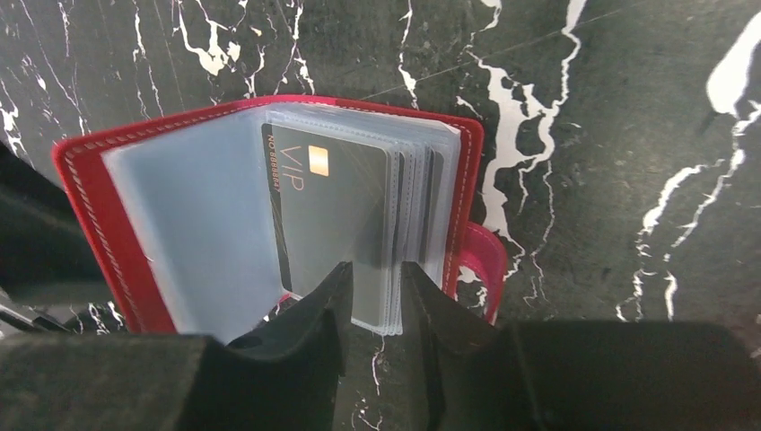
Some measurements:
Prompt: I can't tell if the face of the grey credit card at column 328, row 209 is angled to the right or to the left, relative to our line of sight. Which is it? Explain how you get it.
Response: Normal (right, down, forward): x=-0.45, y=0.45, z=-0.77
Result: To the left

